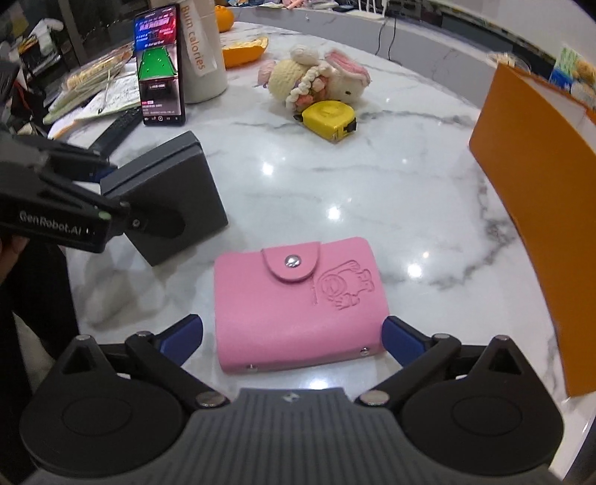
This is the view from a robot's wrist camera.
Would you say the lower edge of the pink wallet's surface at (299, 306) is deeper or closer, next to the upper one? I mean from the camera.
Closer
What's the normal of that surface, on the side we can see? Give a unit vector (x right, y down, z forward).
[-0.01, -0.52, -0.86]
